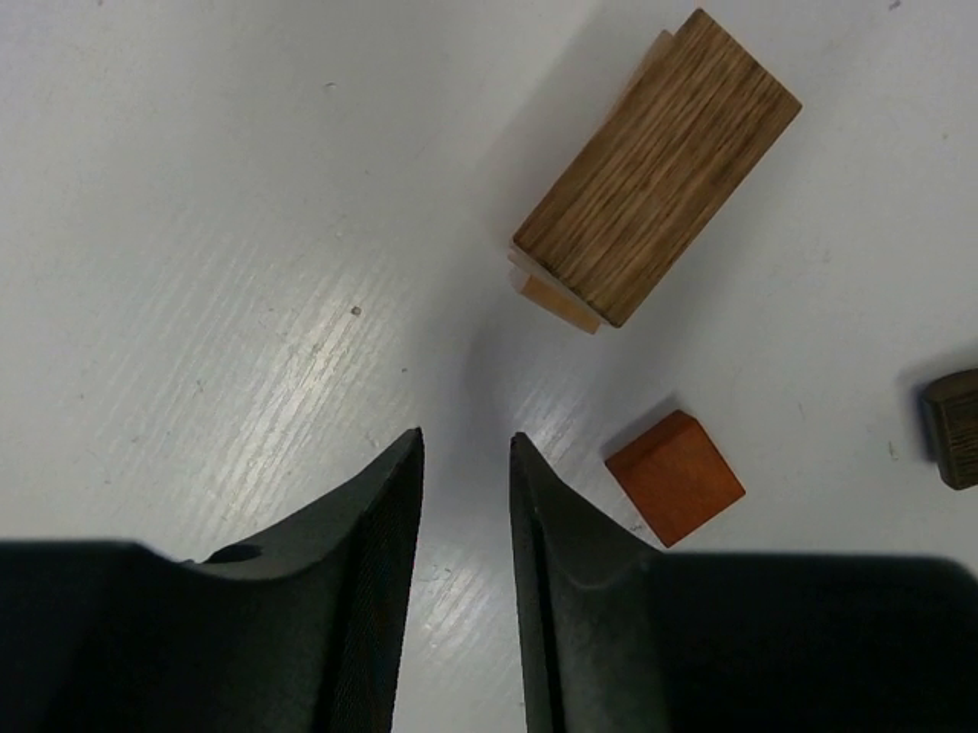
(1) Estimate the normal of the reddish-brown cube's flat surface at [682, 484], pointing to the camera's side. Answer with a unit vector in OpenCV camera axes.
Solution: [0.03, 0.15, -0.99]
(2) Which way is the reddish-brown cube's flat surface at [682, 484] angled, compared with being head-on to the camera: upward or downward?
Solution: Down.
